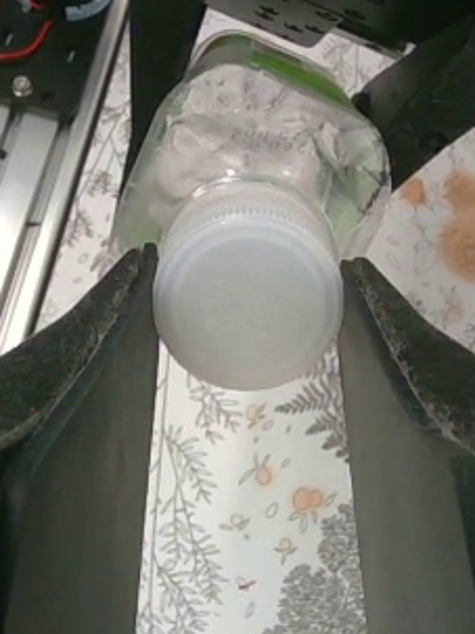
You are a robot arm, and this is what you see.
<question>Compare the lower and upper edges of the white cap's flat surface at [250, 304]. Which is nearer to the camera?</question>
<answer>upper</answer>
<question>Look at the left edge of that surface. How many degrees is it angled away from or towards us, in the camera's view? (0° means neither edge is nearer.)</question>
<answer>towards by 1 degree</answer>
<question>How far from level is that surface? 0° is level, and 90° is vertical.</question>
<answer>40 degrees</answer>
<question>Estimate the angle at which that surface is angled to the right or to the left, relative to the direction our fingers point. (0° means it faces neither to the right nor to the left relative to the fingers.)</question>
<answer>right by 3 degrees</answer>
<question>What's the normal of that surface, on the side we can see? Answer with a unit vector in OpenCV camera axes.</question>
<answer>[0.01, 0.36, -0.93]</answer>
